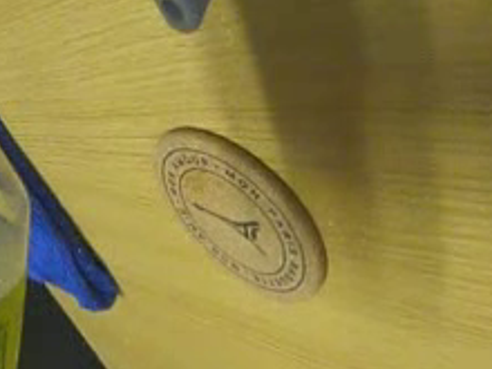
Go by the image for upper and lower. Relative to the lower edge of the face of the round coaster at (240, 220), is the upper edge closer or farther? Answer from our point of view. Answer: Closer
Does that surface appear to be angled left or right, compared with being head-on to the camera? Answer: Left
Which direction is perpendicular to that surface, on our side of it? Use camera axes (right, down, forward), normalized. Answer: (-0.63, 0.60, -0.50)
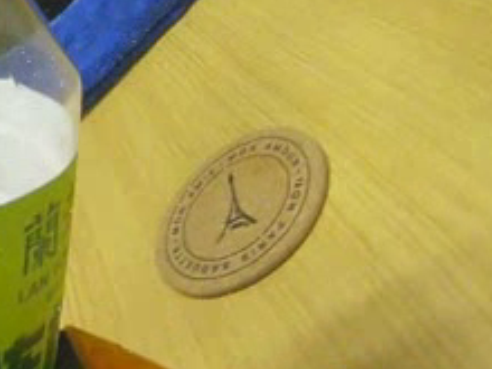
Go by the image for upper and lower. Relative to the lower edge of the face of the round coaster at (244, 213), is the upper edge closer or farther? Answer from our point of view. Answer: Farther
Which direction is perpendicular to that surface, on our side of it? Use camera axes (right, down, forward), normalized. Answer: (-0.58, -0.53, -0.62)
